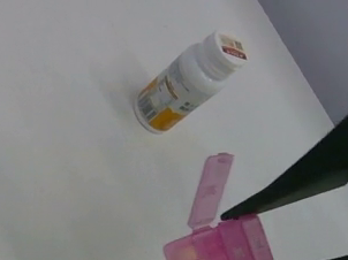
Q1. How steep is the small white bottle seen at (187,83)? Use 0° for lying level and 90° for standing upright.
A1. 85°

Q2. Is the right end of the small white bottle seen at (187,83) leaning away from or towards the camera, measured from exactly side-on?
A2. towards the camera

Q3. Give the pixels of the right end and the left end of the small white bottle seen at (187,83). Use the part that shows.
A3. (237,38) and (142,124)

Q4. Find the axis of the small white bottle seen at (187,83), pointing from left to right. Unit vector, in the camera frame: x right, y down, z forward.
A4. [0.67, -0.53, -0.51]

